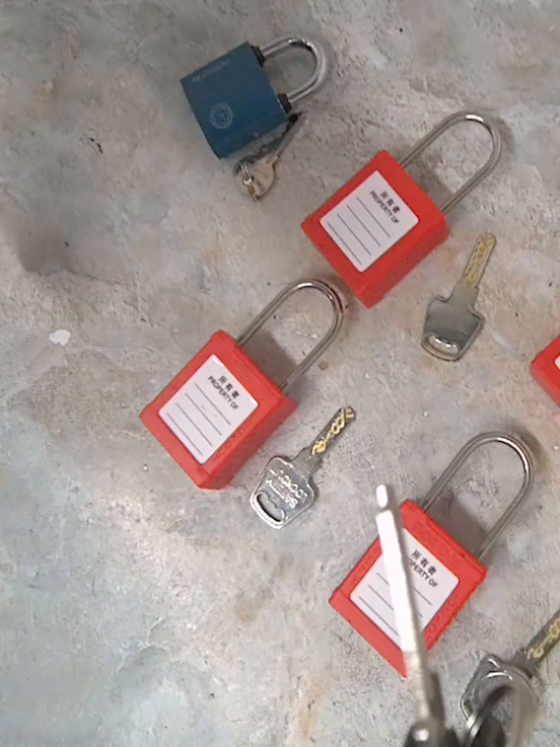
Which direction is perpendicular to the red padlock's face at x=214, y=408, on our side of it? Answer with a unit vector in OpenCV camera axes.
[-0.31, -0.19, -0.93]
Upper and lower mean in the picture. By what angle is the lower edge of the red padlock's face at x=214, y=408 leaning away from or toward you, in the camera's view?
toward me by 9 deg
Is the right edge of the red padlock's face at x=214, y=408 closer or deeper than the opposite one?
closer
